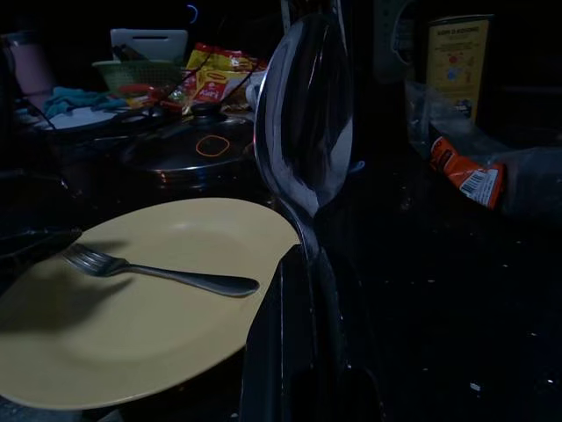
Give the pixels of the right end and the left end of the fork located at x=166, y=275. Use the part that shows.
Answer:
x=258, y=290 and x=61, y=257
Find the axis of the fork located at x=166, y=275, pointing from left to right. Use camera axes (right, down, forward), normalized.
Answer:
x=0.93, y=0.06, z=-0.37
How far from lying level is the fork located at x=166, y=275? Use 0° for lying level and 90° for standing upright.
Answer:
1°.
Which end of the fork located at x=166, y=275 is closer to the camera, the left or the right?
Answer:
The right end.
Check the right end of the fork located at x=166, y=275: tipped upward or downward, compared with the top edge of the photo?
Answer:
Downward.
